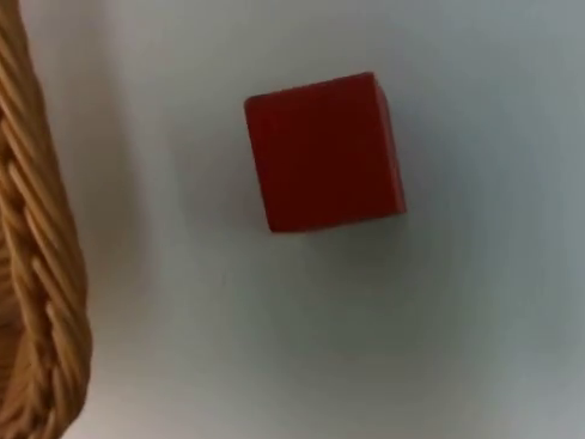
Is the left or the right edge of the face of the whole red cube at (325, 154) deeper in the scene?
The left edge
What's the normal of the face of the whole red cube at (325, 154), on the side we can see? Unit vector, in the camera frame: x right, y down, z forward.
(-0.25, -0.05, -0.97)
